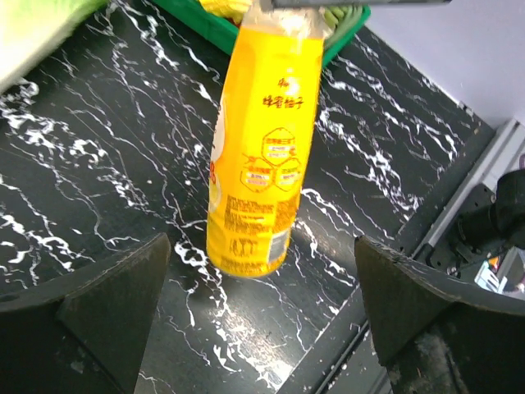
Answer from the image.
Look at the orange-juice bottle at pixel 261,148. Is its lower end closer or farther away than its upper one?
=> Farther away
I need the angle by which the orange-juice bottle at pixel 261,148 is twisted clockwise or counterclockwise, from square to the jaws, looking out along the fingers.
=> Clockwise by 10°
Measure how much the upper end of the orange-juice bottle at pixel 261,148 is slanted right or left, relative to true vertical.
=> Left by 16°
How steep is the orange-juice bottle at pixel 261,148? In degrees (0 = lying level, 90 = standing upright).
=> 53°
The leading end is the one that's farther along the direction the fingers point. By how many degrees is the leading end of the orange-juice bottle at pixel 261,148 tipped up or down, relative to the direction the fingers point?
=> Up by 70°
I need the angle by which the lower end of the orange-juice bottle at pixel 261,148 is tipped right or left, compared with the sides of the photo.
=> Left by 10°
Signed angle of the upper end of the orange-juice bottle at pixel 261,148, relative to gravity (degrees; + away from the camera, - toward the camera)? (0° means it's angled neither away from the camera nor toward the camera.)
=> 35
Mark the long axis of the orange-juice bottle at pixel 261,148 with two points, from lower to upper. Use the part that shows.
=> 239,276 and 287,4
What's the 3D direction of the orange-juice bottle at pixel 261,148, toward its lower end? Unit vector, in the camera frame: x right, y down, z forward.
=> (-0.17, 0.86, 0.48)
